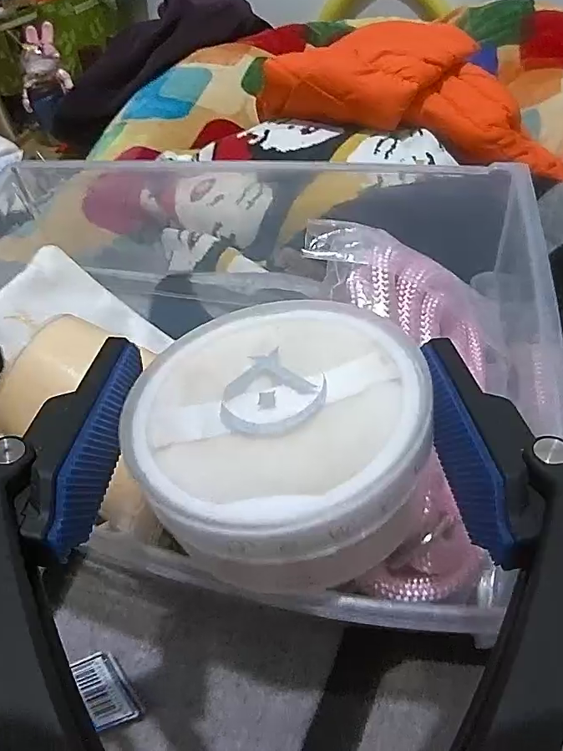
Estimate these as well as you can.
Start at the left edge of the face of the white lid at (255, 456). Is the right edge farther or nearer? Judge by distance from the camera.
Nearer.

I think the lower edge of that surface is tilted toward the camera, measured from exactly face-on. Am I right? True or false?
True.

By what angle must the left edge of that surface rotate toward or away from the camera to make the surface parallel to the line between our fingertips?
Turn it 8 deg toward the camera.

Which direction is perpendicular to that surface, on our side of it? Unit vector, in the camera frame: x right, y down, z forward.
(-0.13, -0.63, -0.76)

